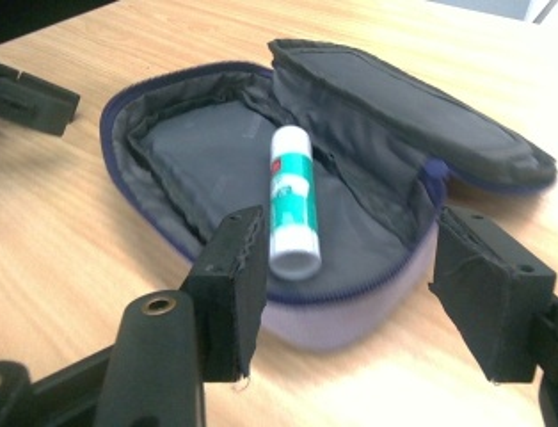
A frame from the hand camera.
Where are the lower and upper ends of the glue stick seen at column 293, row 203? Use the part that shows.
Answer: column 295, row 280 and column 290, row 125
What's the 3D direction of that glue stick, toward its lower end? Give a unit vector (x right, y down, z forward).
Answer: (0.00, 0.77, -0.64)
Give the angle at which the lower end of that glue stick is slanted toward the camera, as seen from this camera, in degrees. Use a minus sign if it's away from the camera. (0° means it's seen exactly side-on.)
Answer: 44
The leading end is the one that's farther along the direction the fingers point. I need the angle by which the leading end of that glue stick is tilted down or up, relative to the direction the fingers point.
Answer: up by 32 deg
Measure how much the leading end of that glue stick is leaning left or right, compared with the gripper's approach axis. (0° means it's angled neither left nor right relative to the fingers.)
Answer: left by 5 deg
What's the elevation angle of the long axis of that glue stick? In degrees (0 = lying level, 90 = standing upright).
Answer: 2 deg
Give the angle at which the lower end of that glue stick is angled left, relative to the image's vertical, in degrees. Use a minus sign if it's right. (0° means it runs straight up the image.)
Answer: -2
